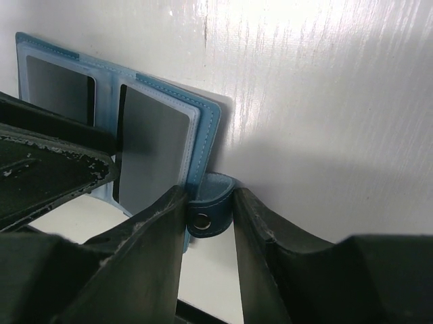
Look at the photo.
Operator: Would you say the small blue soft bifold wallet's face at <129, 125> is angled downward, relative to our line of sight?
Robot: yep
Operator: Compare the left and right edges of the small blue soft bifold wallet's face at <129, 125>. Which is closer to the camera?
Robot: the right edge
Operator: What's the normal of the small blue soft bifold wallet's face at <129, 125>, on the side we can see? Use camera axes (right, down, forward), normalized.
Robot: [-0.40, 0.32, -0.86]
